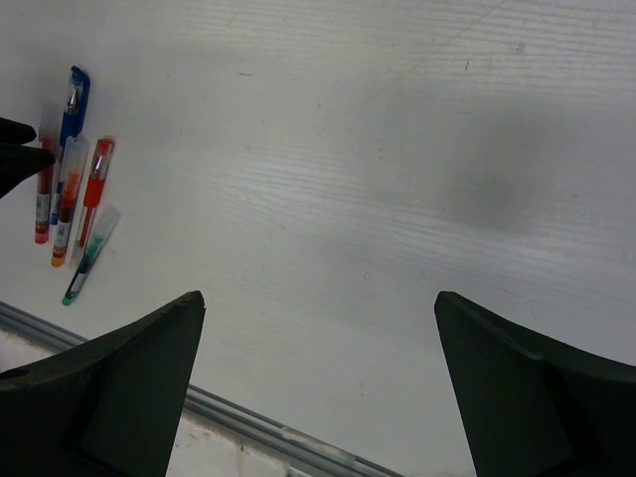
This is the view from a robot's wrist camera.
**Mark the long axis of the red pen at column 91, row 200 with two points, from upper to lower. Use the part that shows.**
column 107, row 135 and column 74, row 266

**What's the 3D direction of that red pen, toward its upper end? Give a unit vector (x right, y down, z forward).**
(0.49, -0.70, -0.51)

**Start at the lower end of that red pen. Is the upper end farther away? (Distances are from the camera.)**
No

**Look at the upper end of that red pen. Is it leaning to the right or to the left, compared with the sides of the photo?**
Right

